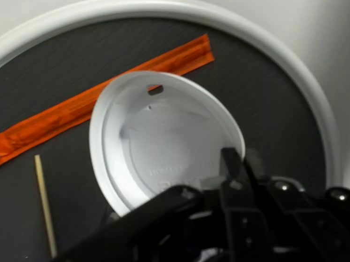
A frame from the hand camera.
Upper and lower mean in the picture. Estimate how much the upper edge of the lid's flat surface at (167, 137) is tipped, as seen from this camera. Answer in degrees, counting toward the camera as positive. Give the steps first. Normal (right, down, forward): (-0.30, 0.06, -0.95)
Result: 5
